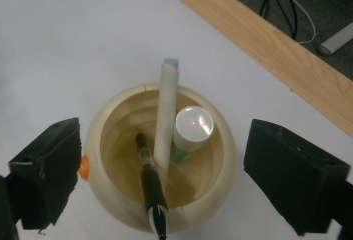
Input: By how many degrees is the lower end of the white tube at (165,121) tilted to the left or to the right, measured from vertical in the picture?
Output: To the left by 6°
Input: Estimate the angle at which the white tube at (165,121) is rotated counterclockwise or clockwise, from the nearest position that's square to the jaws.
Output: Clockwise by 2°
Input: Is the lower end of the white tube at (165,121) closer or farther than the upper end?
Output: Farther
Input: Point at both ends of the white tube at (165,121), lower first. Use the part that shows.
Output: (158,184) and (171,58)
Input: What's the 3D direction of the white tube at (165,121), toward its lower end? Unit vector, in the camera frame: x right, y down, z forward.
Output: x=-0.12, y=0.90, z=0.41
